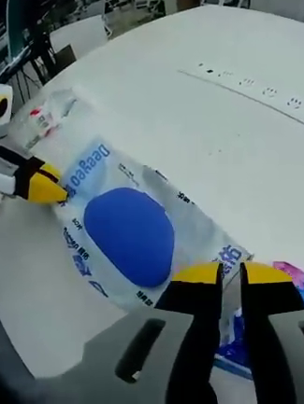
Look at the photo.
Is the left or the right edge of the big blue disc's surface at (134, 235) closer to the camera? Right.
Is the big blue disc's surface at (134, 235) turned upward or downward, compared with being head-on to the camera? Up.
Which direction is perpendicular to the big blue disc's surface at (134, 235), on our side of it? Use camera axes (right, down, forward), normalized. x=-0.34, y=-0.37, z=-0.86
